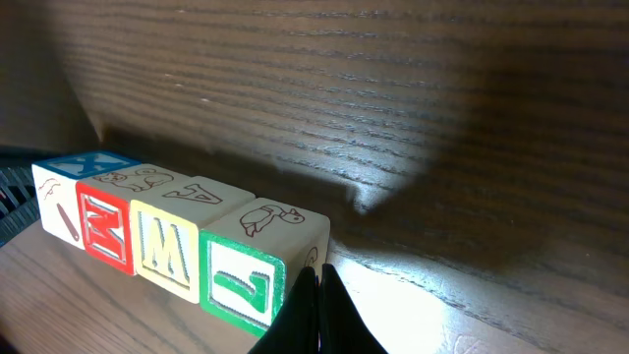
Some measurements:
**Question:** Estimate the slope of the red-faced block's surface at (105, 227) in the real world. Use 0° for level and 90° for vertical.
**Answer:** 2 deg.

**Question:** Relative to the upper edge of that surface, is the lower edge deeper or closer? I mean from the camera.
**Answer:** Deeper.

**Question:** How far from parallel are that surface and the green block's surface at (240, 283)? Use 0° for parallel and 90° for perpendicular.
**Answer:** 1 deg.

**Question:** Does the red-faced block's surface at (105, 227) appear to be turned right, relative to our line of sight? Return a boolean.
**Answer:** False

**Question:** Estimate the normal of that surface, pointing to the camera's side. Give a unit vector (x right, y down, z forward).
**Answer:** x=-0.40, y=0.23, z=-0.89

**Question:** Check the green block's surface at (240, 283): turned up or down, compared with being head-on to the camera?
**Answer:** Down.

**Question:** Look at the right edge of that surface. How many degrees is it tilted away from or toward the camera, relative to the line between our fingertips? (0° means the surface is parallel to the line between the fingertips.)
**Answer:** Toward by 24 deg.

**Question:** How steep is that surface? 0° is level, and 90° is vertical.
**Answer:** 3 deg.

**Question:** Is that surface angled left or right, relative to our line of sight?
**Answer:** Left.

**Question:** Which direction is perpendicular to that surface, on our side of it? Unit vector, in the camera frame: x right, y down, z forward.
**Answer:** x=-0.40, y=0.21, z=-0.89

